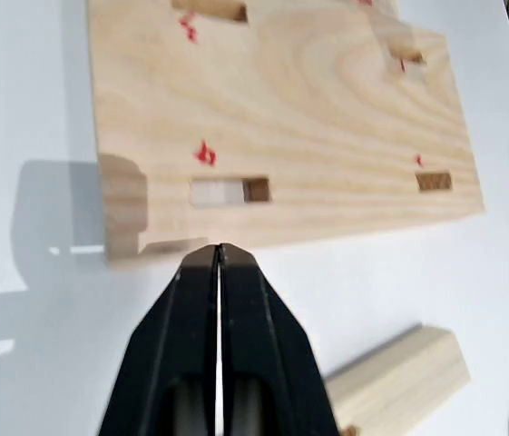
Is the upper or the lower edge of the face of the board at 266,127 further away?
upper
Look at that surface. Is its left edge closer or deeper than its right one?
closer
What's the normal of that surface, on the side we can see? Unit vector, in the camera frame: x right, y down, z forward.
x=0.50, y=-0.15, z=-0.85
